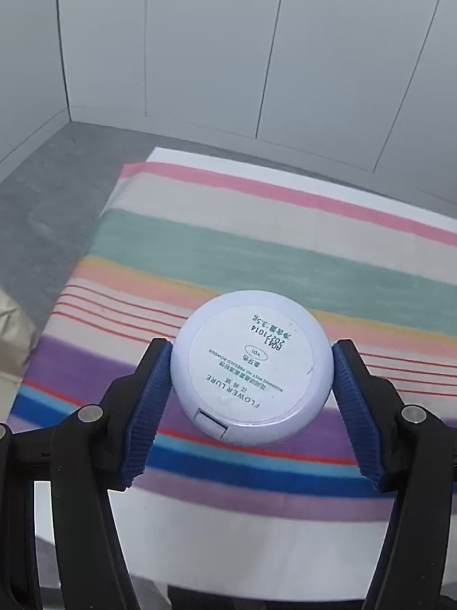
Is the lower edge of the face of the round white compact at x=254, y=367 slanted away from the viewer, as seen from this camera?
no
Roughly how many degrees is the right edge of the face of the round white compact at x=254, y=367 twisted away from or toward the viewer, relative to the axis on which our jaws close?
away by 1°
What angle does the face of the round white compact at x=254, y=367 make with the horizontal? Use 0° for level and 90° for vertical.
8°
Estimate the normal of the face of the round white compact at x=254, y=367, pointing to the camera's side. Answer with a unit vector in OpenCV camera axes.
x=-0.02, y=-0.44, z=-0.90
